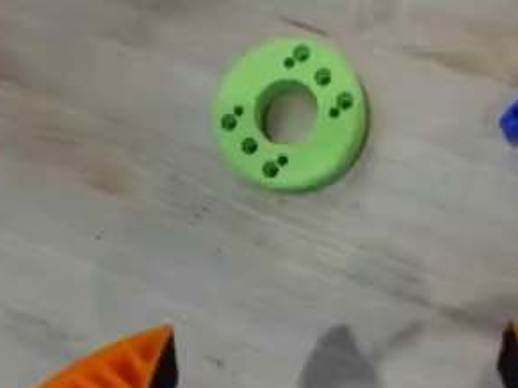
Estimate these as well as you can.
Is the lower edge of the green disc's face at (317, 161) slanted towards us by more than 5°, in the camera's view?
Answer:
Yes.
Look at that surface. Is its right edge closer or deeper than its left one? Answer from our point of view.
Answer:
Closer.
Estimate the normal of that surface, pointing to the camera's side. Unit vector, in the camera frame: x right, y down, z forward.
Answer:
x=-0.28, y=-0.19, z=-0.94
